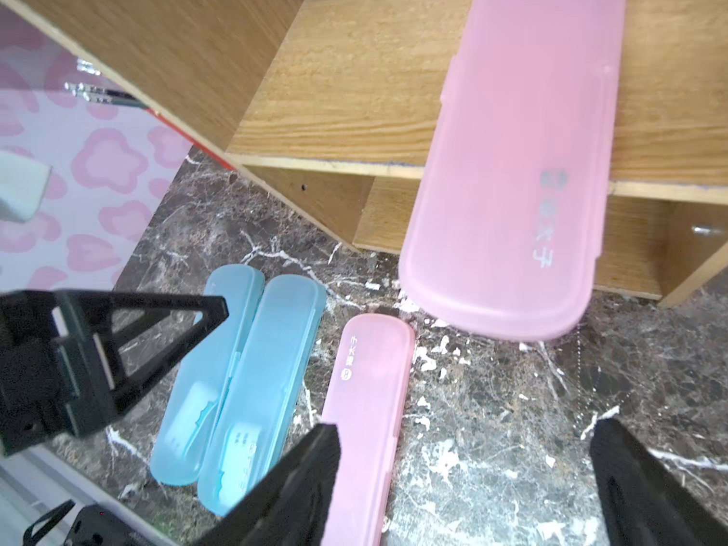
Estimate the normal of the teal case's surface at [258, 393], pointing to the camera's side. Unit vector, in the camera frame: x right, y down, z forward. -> (-0.49, -0.34, -0.80)
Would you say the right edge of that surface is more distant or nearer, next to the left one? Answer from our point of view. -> Nearer
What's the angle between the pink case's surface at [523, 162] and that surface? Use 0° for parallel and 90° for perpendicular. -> 2°
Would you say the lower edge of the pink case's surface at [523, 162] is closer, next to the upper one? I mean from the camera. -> Yep
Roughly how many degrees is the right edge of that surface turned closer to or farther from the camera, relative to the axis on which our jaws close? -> Closer by 14°
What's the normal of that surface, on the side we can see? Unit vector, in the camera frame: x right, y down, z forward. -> (-0.49, -0.32, -0.81)
